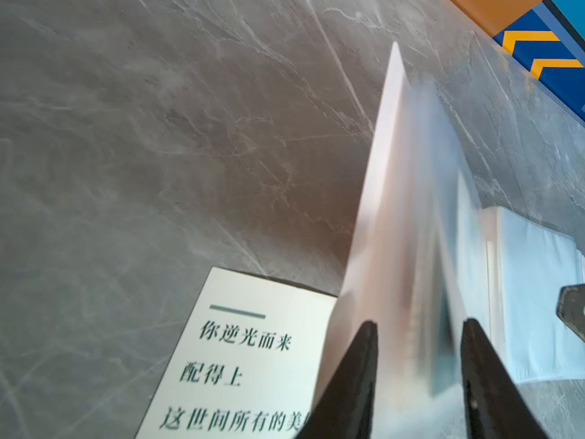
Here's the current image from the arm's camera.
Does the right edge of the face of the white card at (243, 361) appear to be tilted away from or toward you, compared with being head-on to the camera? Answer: Away from me
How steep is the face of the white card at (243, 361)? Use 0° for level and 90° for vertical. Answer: 1 deg
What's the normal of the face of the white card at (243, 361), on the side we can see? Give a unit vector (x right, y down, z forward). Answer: x=0.30, y=-0.14, z=-0.94
